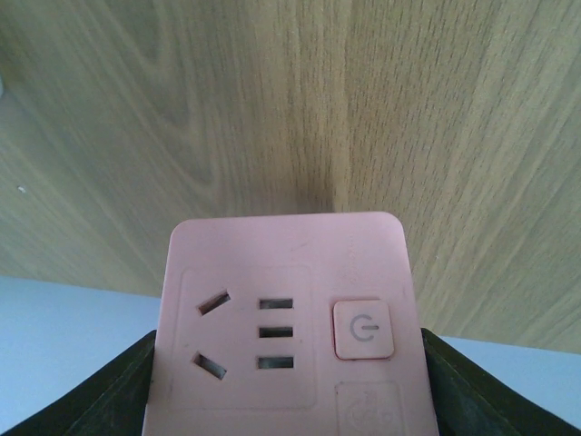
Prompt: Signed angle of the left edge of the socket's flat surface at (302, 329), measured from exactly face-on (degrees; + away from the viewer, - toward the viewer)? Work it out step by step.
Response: Normal (right, down, forward): x=-0.05, y=-0.48, z=-0.88
Result: 1

